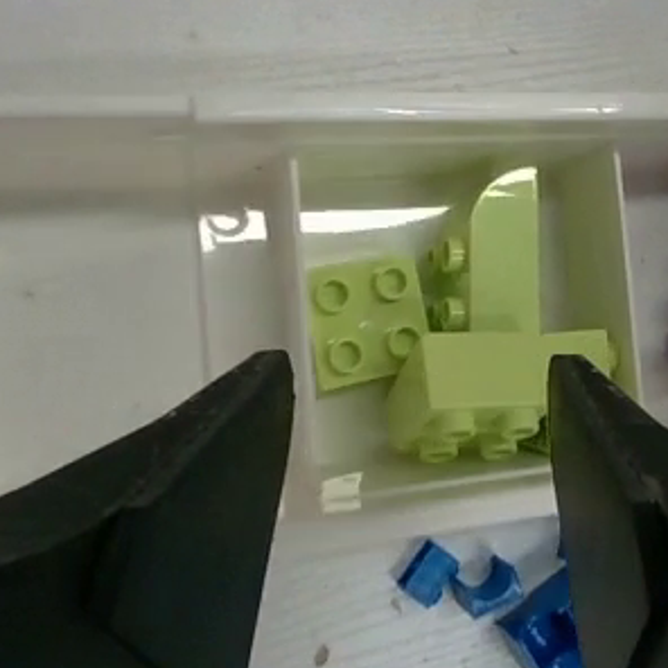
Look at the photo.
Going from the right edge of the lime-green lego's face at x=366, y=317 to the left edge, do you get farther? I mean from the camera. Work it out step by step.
Normal (right, down, forward): [0.15, 0.00, -0.99]
Result: no
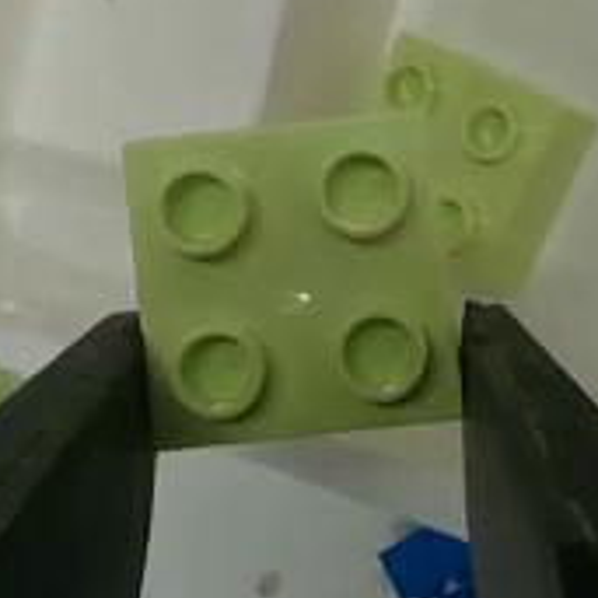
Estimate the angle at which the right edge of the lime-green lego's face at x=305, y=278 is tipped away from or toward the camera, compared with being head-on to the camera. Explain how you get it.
Normal (right, down, forward): [-0.02, -0.06, -1.00]
Result: toward by 1 deg
